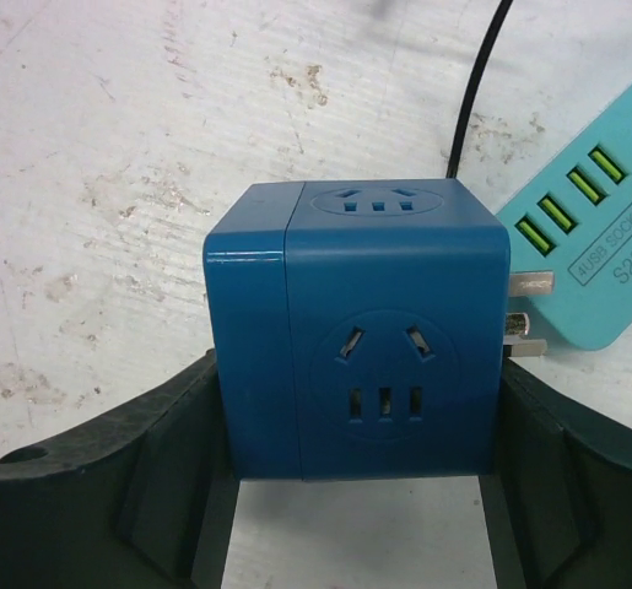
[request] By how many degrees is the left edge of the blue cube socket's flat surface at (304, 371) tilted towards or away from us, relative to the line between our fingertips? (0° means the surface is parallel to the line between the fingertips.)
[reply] 2° towards us
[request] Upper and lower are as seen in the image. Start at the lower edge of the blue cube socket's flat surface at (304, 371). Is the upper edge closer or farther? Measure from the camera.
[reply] closer
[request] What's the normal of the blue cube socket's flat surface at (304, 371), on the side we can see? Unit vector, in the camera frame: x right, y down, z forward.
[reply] x=-0.06, y=0.32, z=-0.95
